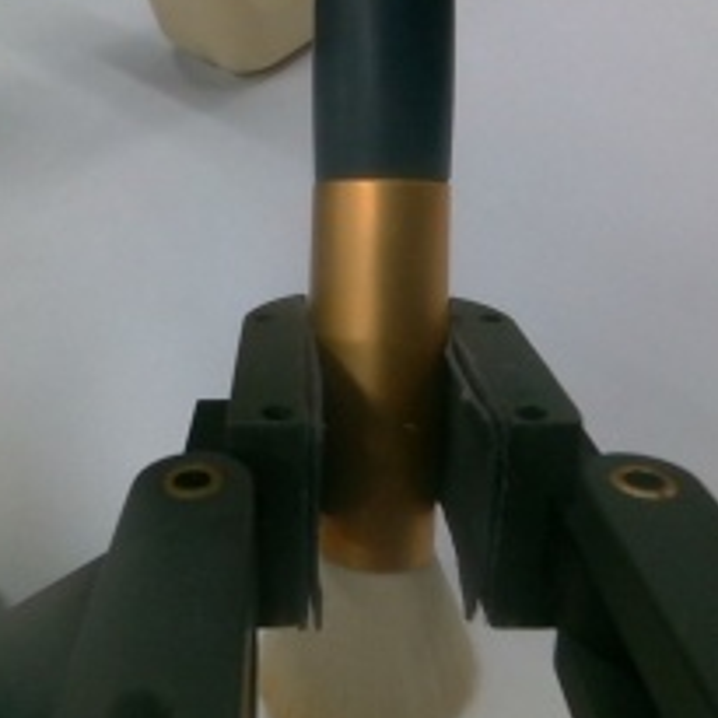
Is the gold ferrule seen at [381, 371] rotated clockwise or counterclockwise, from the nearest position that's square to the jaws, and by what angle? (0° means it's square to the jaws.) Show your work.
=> Ends: upper [380, 179]; lower [383, 569]
Axis, lower to upper (right, down, forward): [-0.01, -0.97, -0.25]
Fingers: [-0.07, -0.36, 0.93]
Result: CCW by 2 degrees
